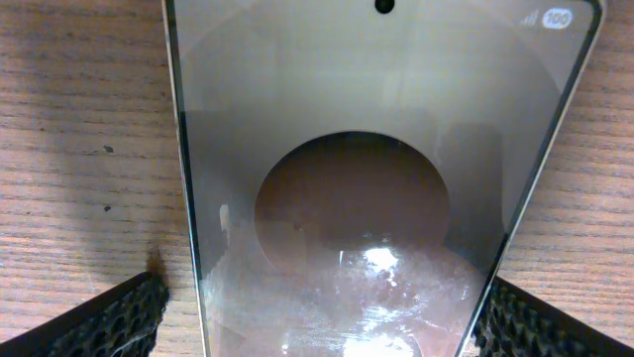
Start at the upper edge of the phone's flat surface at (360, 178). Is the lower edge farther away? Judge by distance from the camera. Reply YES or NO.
YES

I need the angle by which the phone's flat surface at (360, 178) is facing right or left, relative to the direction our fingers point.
0 degrees.

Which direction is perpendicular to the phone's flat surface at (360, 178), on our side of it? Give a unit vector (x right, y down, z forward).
x=0.00, y=0.40, z=-0.91

